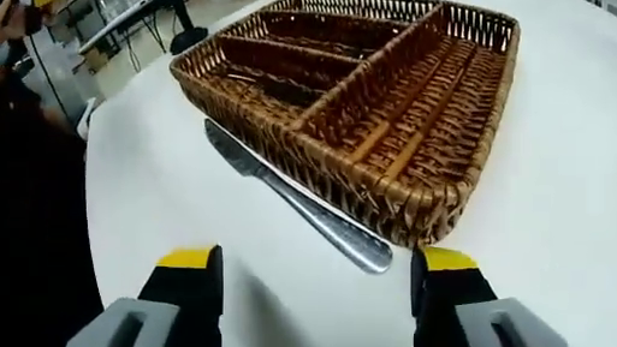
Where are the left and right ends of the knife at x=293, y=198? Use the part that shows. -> x=202, y=124 and x=390, y=265
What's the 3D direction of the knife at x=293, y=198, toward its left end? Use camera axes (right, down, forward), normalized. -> [-0.70, -0.45, 0.56]
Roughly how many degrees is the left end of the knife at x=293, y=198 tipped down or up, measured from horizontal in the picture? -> Up by 37 degrees.
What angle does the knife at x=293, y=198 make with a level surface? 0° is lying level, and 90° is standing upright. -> 0 degrees.
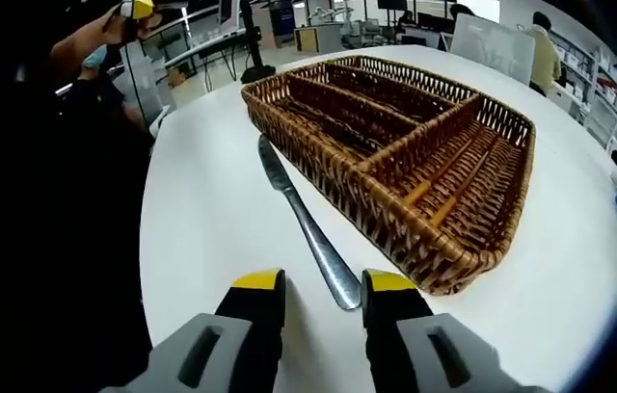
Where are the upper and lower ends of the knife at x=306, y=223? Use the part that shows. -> x=258, y=137 and x=358, y=306
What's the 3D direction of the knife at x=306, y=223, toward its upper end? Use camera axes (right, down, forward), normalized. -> [-0.43, -0.64, 0.64]
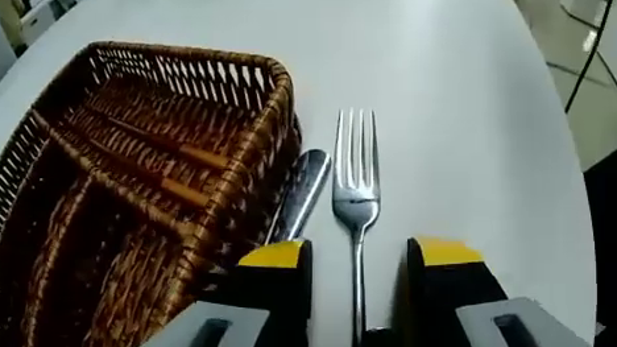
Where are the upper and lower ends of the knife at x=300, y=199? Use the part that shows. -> x=321, y=149 and x=279, y=249
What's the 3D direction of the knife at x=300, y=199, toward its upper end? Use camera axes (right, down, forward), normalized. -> [0.36, -0.83, 0.43]
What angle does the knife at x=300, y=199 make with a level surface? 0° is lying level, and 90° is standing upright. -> 1 degree.
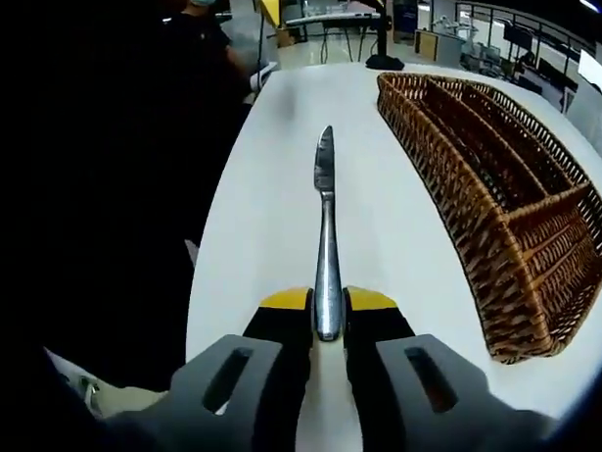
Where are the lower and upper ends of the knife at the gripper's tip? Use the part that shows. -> x=329, y=340 and x=324, y=126
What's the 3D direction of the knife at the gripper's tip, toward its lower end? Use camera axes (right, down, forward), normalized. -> [-0.06, 0.82, -0.56]
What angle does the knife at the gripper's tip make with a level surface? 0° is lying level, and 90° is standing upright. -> 1 degree.
